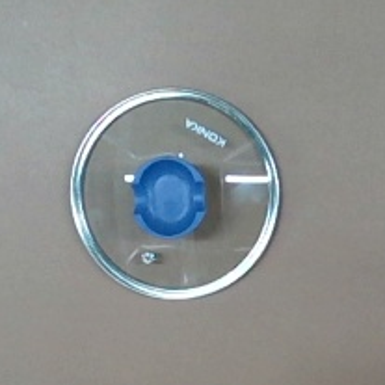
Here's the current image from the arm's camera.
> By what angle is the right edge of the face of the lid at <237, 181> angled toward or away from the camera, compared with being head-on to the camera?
Toward by 1 degree
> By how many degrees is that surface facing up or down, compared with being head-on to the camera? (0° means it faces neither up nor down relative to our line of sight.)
Down by 1 degree
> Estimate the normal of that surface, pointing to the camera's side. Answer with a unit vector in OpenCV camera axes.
(-0.08, 0.03, -1.00)
